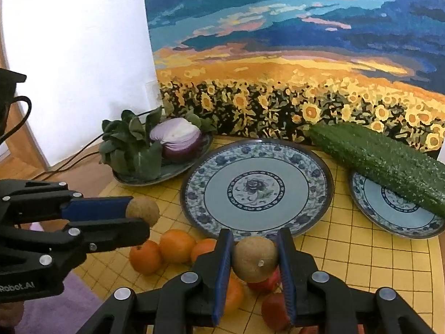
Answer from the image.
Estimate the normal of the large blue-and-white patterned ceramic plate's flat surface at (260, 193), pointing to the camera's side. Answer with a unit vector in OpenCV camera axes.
(-0.18, -0.78, -0.60)
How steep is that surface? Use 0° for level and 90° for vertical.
1°
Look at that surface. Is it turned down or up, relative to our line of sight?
up
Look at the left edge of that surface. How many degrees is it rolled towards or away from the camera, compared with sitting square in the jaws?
away by 5°
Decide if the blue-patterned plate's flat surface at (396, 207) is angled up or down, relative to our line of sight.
up
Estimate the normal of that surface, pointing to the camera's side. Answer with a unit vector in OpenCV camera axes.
(-0.17, -0.79, -0.59)
